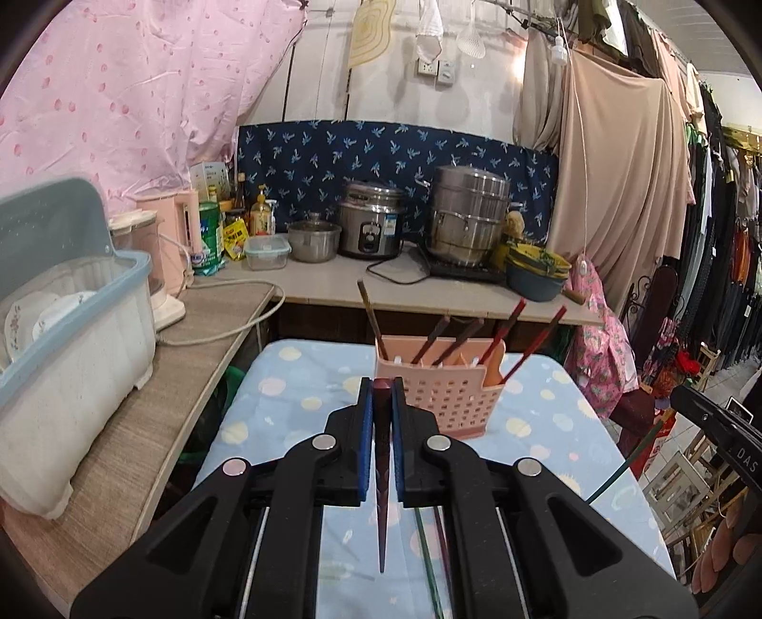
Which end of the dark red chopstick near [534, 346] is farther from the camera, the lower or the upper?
lower
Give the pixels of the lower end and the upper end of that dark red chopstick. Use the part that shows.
[500, 384] and [566, 306]
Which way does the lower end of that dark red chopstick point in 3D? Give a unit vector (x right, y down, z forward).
[-0.41, 0.76, 0.50]
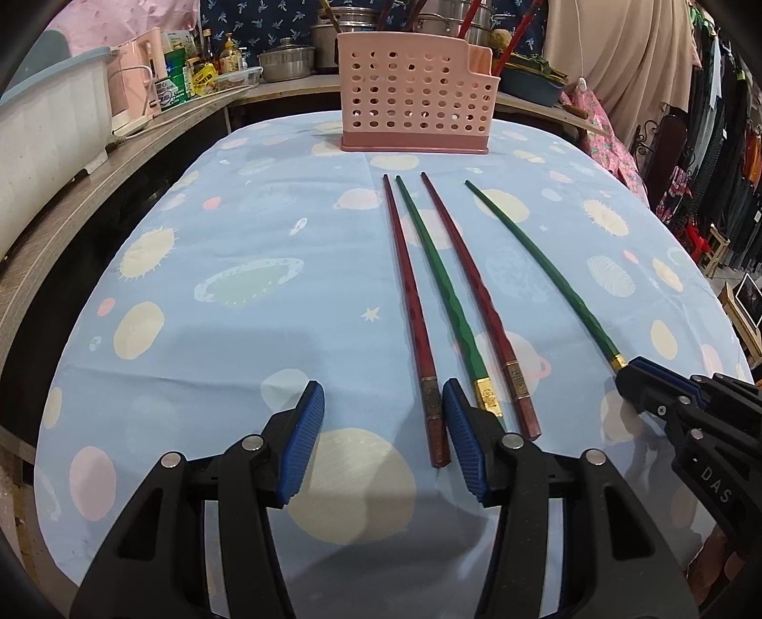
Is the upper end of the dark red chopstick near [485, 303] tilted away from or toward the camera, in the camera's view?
away
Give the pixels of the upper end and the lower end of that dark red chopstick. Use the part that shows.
[421, 172] and [533, 440]
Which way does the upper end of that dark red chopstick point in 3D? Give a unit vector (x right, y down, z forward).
[-0.12, -0.78, 0.62]
